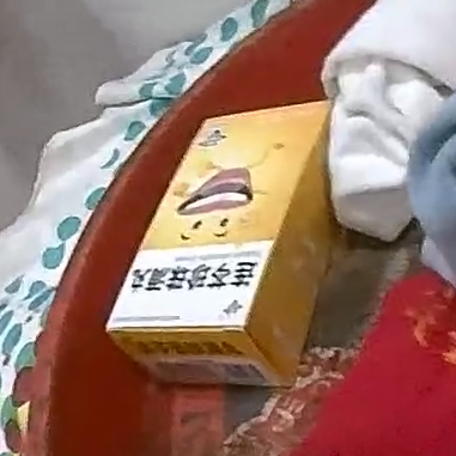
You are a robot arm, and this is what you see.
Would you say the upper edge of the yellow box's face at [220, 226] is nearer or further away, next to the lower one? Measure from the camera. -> Further away.
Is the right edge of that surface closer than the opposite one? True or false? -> True.
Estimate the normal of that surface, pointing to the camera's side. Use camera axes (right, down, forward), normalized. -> x=-0.47, y=-0.65, z=-0.61
